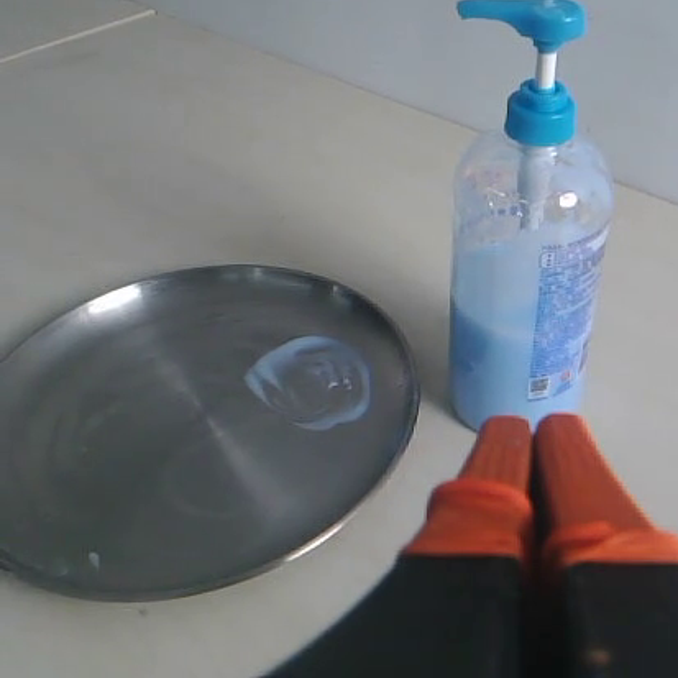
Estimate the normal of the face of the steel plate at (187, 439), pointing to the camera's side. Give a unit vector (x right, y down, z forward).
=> [-0.07, -0.72, -0.69]
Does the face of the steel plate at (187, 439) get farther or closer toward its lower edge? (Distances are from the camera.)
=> Closer.
